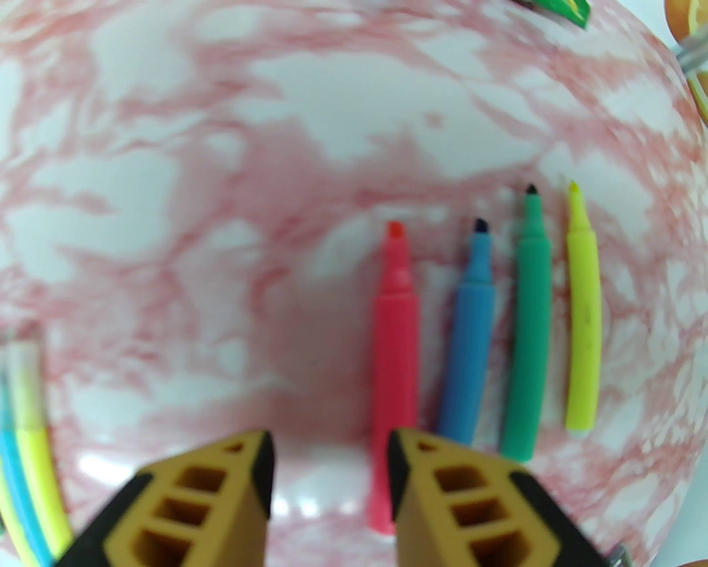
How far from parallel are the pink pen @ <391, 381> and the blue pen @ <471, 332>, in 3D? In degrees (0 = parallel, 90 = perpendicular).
6 degrees.
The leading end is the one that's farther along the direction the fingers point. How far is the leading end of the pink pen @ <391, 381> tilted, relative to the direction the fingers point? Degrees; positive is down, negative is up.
-56
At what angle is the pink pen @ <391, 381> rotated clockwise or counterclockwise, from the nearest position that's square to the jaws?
5 degrees clockwise.
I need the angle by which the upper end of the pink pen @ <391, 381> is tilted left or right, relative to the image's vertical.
5 degrees right.
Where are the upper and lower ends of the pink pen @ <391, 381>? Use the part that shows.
<399, 221> and <374, 533>
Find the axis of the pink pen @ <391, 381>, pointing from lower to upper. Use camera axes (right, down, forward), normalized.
(0.05, -1.00, 0.08)
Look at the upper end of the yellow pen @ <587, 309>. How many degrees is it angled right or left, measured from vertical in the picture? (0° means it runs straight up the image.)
1 degree left.
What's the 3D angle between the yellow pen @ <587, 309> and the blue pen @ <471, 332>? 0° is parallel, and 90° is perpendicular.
9 degrees.
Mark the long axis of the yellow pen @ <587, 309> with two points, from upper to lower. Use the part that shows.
<573, 181> and <578, 436>
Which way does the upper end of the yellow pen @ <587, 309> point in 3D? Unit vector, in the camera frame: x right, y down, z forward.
(-0.02, -1.00, 0.08)
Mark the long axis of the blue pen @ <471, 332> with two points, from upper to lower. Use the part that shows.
<480, 218> and <452, 443>
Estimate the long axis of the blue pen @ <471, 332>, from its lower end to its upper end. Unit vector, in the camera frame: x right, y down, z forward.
(0.14, -0.98, 0.13)
